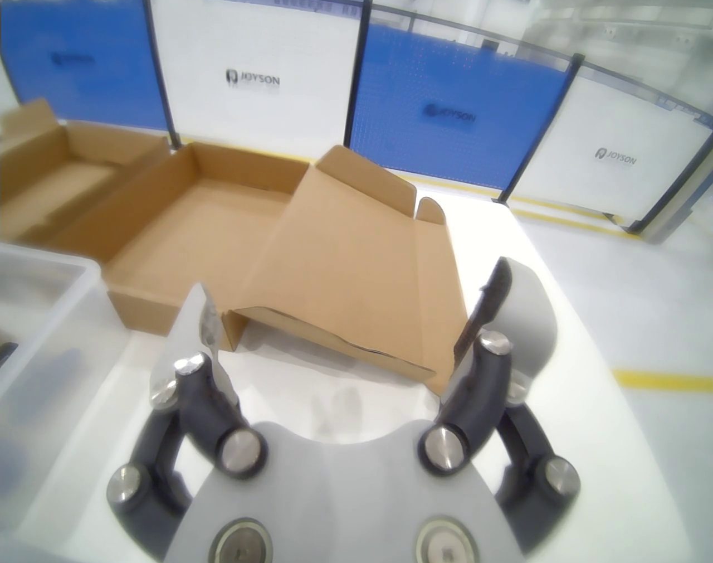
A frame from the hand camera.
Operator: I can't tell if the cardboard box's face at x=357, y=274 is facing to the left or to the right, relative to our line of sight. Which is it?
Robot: to the right
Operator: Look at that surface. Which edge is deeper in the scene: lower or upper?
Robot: the upper edge
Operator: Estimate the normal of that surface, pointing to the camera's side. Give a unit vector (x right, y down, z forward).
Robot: [0.43, -0.58, -0.69]
